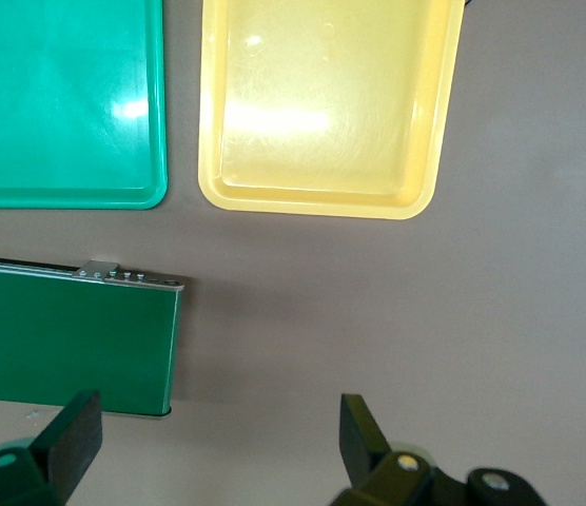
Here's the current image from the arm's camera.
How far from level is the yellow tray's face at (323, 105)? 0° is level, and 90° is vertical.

0 degrees

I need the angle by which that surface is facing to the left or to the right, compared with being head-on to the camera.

right by 12 degrees

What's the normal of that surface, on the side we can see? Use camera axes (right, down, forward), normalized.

x=0.14, y=0.23, z=-0.96

